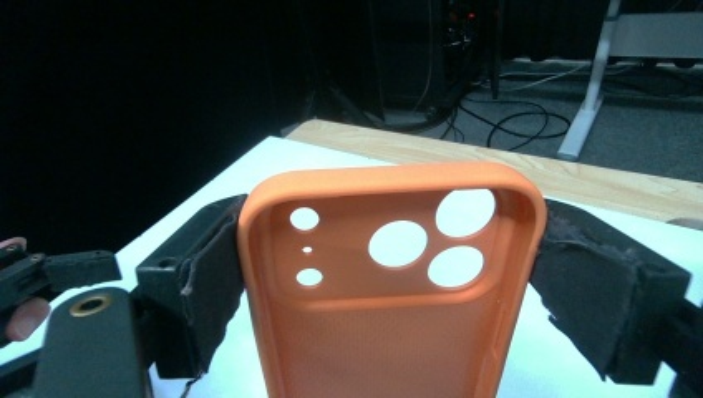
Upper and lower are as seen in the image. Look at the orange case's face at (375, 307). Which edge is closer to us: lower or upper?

Upper

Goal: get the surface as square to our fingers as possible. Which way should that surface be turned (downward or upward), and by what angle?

Turn it up by 3°

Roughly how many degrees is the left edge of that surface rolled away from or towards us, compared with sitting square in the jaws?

Towards by 1°

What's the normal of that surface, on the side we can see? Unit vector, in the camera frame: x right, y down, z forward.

[0.03, 0.36, -0.93]

